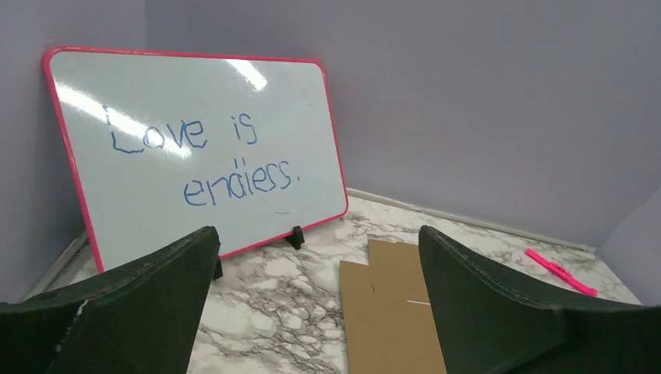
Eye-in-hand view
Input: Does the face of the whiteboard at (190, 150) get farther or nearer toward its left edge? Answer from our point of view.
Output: nearer
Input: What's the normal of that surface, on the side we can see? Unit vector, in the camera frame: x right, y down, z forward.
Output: [0.65, -0.05, -0.76]
